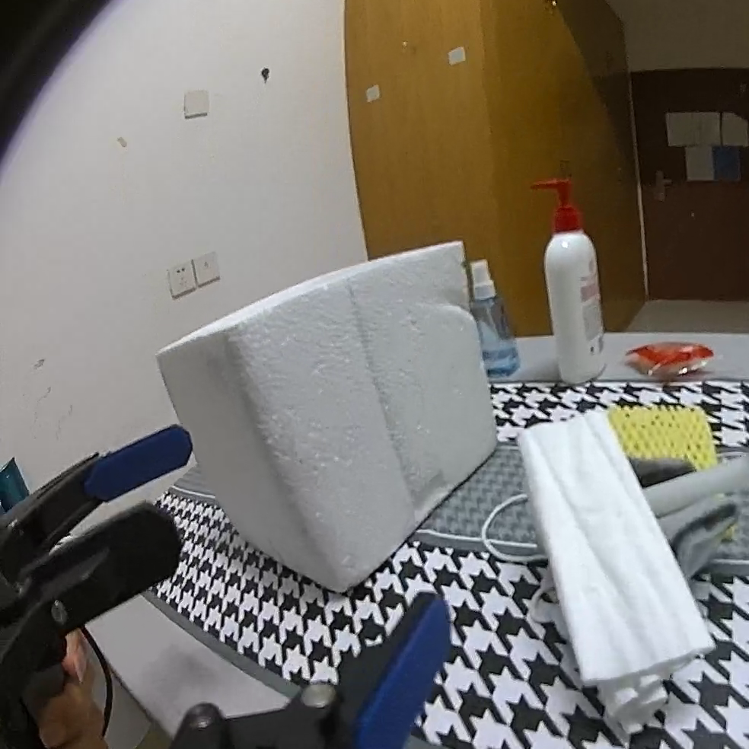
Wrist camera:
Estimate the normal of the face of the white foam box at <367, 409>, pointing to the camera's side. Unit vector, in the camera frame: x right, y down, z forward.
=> x=0.65, y=0.01, z=-0.76
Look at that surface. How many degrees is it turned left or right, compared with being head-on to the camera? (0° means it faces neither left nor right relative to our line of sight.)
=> Right by 39°
